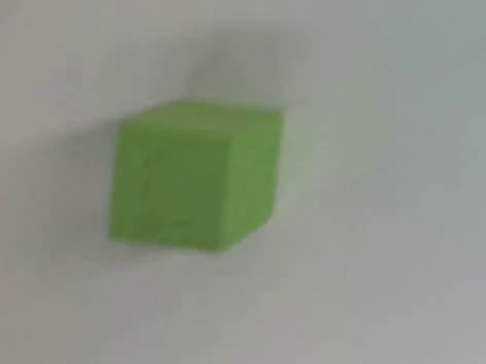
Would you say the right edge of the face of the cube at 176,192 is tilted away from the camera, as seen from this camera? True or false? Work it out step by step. Normal (right, down, forward): [-0.44, 0.23, -0.87]
Result: false
